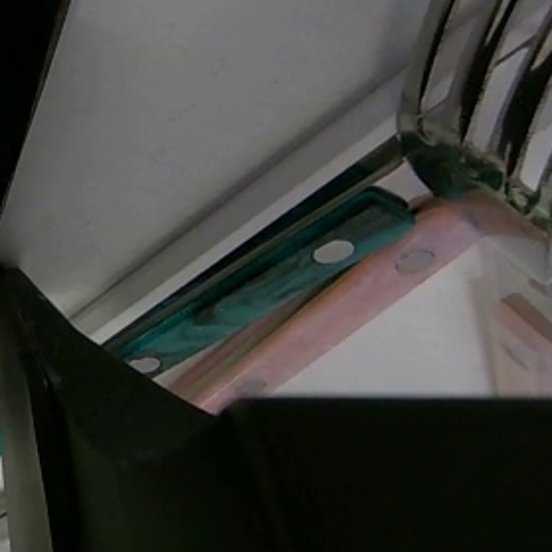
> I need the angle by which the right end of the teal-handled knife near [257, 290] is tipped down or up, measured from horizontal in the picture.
Up by 30 degrees
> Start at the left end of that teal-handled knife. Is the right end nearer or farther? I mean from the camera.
Nearer
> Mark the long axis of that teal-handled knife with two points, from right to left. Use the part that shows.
[406, 202] and [120, 369]
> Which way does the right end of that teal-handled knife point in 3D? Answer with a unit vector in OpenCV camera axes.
[0.75, -0.48, -0.45]
